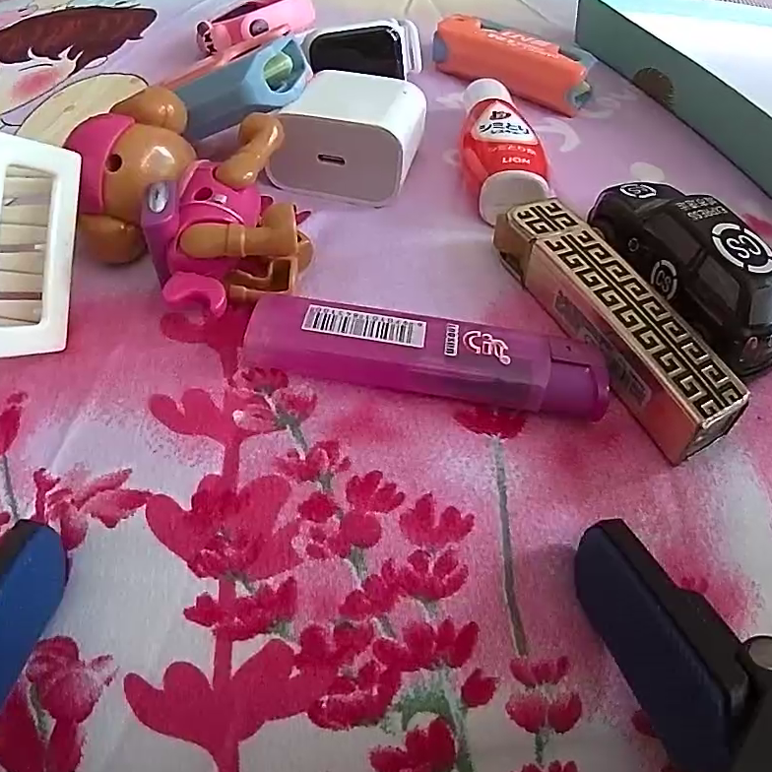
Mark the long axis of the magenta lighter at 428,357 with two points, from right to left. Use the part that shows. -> 610,386 and 246,328
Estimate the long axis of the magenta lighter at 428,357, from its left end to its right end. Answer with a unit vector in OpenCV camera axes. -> x=0.99, y=0.16, z=-0.04
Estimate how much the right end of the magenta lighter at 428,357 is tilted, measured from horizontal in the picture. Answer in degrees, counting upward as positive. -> -9
